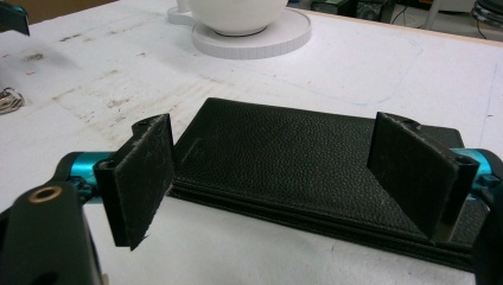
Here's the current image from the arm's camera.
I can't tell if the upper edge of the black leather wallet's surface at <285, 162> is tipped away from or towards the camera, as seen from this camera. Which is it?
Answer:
away
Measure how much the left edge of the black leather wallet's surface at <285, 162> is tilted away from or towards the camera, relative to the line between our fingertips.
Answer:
away by 5 degrees
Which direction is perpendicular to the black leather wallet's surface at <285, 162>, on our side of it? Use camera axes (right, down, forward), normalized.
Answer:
[-0.08, -0.70, -0.71]
